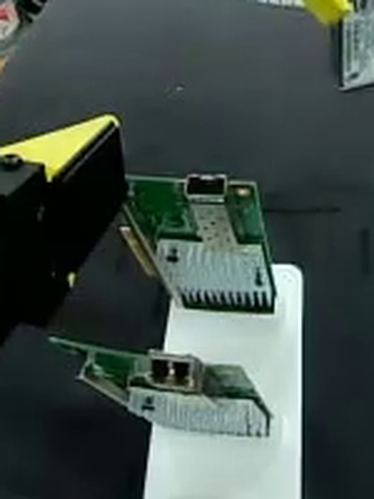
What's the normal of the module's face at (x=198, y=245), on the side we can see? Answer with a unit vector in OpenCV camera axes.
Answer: (-0.17, 0.86, -0.48)
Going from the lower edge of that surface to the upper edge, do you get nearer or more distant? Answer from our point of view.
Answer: nearer
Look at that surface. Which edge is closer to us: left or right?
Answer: right
